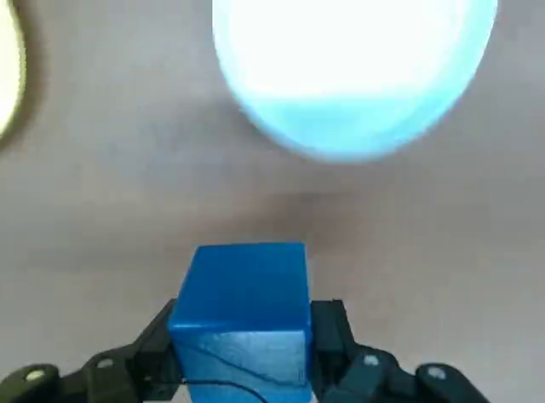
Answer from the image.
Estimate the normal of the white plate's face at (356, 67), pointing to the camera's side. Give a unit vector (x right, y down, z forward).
(0.03, 0.32, -0.95)

